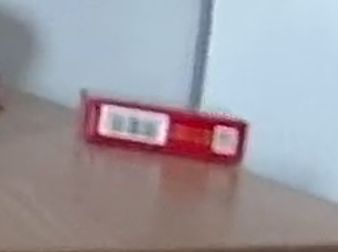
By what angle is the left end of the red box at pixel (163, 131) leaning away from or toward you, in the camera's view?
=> 12° toward.
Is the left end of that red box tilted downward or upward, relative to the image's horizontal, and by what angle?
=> 9° up.
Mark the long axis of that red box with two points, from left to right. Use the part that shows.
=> (79, 118) and (246, 144)
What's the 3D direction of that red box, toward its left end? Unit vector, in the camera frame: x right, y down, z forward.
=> (-0.97, -0.14, -0.22)
